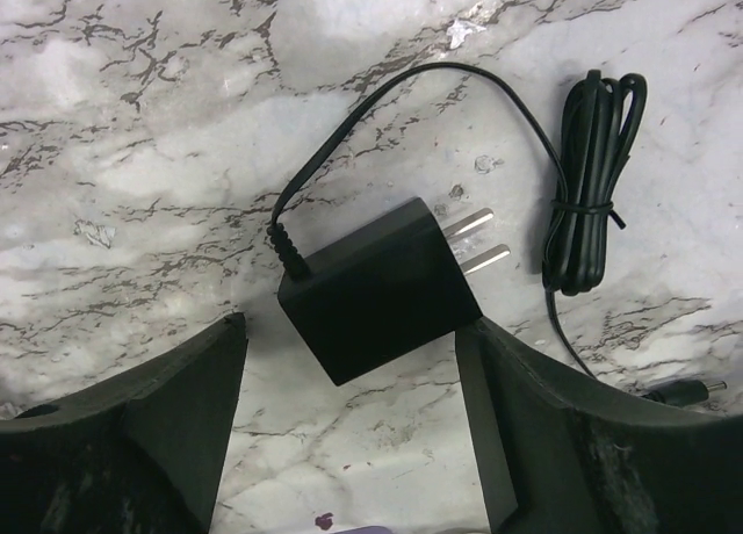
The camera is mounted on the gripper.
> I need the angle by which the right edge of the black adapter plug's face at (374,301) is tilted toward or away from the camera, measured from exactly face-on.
Toward the camera by 1 degree.
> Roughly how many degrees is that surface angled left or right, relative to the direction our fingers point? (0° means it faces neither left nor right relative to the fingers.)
Left by 1 degree.
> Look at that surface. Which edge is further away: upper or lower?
The lower edge.
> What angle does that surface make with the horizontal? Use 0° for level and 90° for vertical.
6 degrees.
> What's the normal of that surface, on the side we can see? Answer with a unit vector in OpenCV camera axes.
(-0.02, 0.39, -0.92)
